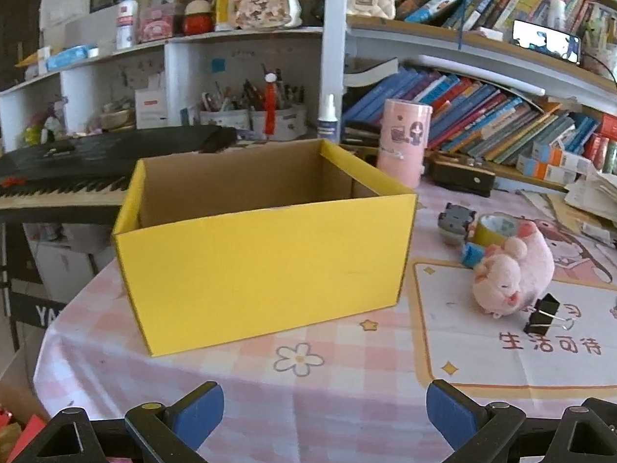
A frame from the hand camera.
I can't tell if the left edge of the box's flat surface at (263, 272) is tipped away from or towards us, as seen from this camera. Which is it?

towards

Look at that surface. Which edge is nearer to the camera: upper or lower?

upper

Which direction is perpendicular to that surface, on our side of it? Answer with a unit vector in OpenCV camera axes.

(0.33, 0.45, -0.83)

